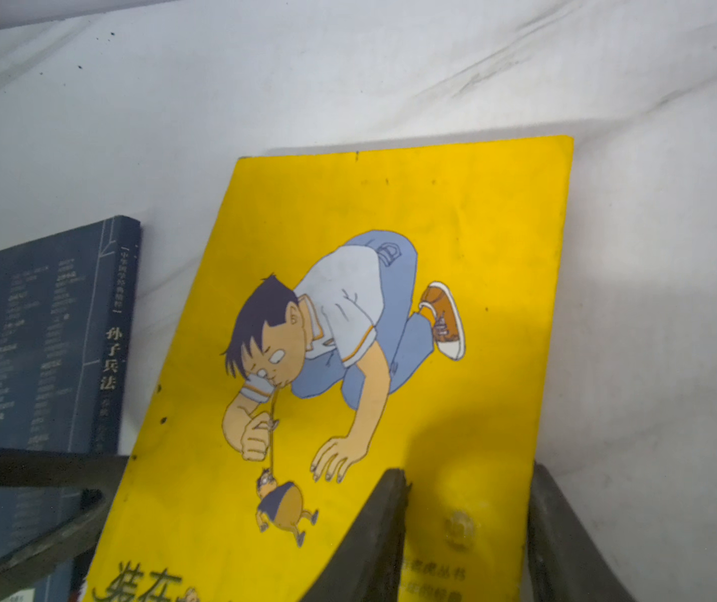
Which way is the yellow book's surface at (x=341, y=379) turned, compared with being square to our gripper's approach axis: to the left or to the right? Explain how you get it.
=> Normal (right, down, forward): (-0.54, -0.24, -0.81)
Fingers: (0.25, -0.47, 0.85)
Result: Left
